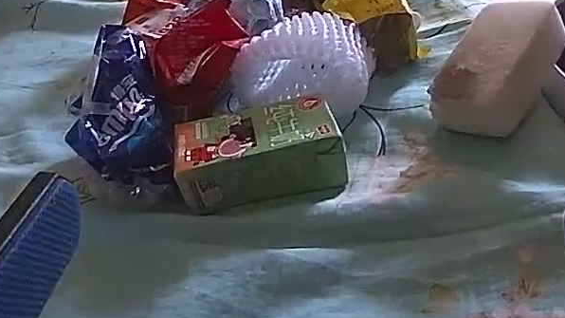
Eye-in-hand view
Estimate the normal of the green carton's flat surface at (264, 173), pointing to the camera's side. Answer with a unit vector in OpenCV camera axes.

x=0.13, y=0.46, z=-0.88

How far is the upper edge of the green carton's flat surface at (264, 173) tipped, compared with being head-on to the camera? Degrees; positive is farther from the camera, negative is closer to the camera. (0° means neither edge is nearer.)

-29

